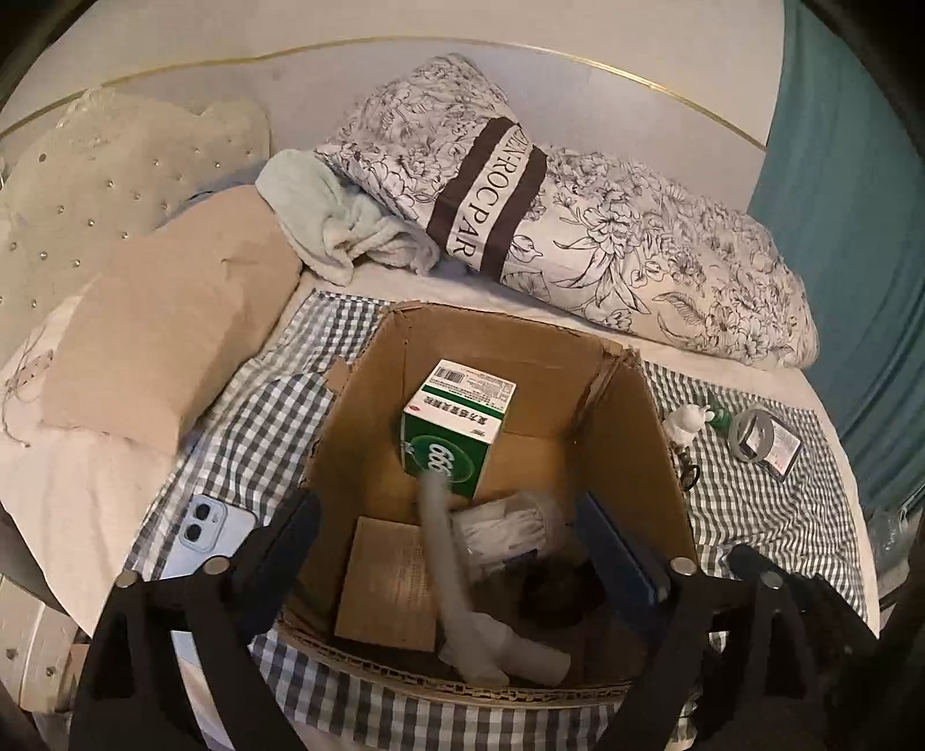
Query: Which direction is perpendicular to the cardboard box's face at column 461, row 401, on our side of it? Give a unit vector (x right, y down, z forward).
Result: (0.13, -0.72, -0.68)
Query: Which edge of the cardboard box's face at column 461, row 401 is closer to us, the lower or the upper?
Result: lower
